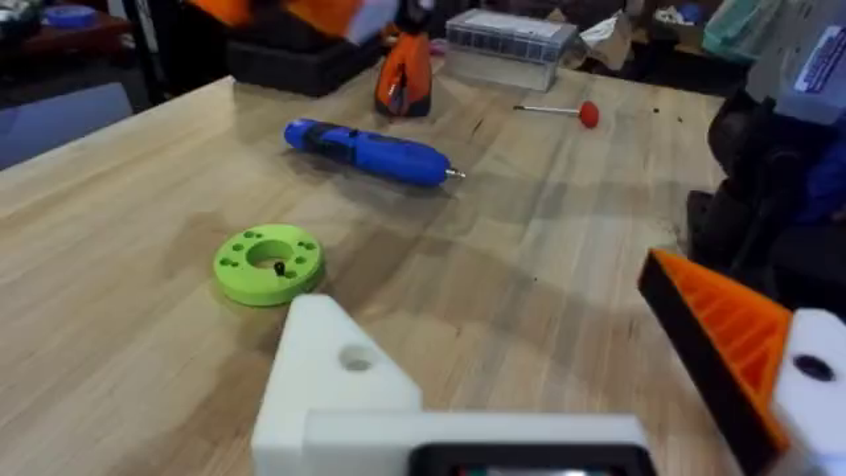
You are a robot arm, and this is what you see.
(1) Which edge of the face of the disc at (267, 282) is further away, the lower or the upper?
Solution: The upper edge.
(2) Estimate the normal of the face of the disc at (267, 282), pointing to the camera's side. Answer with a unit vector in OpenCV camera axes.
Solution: x=0.06, y=-0.78, z=-0.62
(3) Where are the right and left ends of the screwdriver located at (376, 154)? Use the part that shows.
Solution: (464, 177) and (284, 129)
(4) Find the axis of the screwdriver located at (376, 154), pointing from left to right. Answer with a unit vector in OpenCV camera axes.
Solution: x=0.90, y=0.29, z=-0.32
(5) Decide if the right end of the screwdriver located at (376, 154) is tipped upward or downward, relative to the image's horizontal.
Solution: Downward.
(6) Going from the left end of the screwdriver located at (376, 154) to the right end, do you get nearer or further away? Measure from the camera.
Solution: Nearer.
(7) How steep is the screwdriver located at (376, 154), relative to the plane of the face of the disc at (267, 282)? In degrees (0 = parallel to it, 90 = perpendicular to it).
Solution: 1°.
